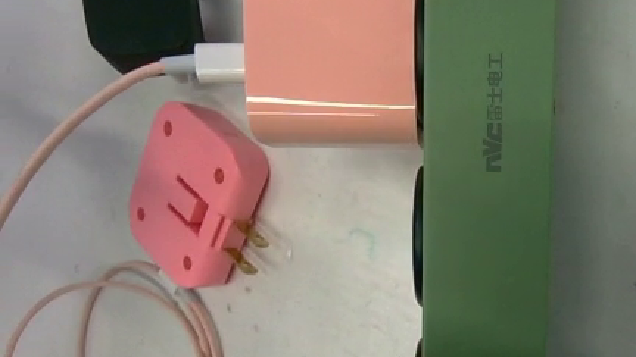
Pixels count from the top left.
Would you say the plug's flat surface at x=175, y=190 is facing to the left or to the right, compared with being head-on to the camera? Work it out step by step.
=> Normal (right, down, forward): [-0.68, -0.06, -0.73]
Result: Left.
